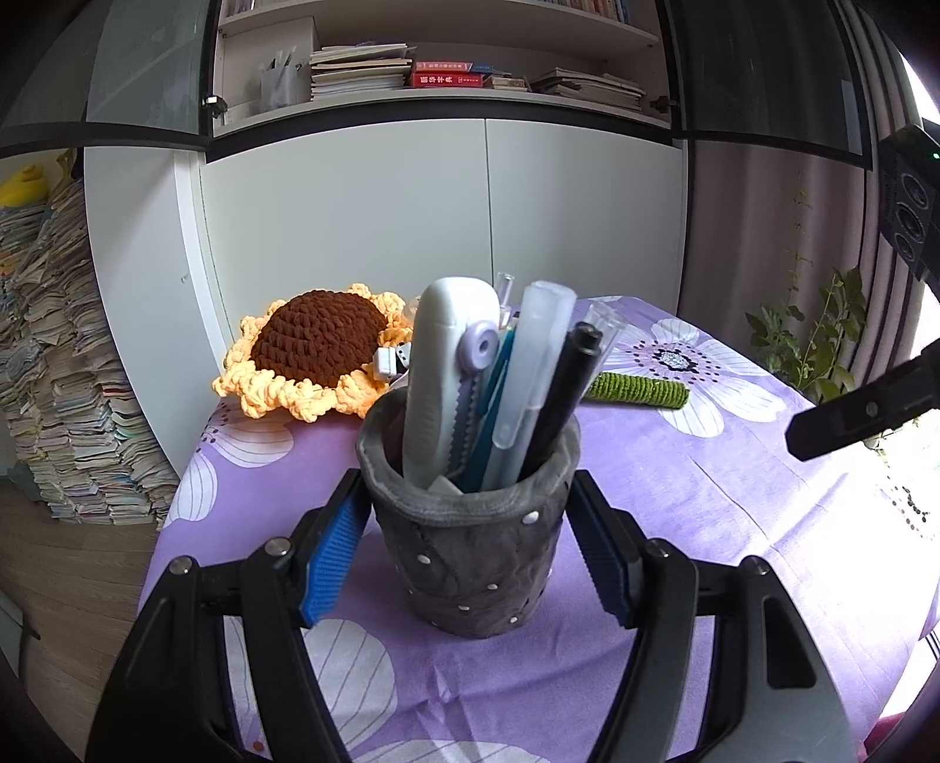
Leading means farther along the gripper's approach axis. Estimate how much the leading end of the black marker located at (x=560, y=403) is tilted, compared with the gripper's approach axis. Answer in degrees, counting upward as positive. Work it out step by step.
Ends: lower (x=524, y=481); upper (x=592, y=324)
Axis, upper to lower (right, down, forward): (-0.22, 0.83, 0.52)
Fingers: (0.00, -0.26, 0.97)
Result: -73
